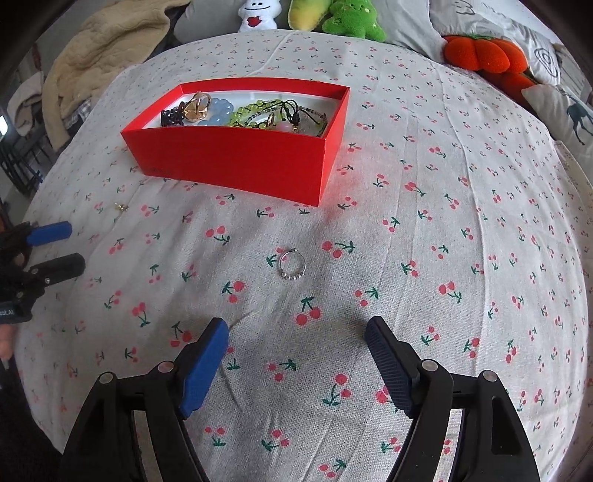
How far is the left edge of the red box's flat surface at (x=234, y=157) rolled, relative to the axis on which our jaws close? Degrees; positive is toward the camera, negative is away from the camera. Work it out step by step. Normal (right, down, forward): x=-0.31, y=0.81, z=-0.51
Line between the fingertips: x=1.00, y=0.00, z=0.00
Result: -18
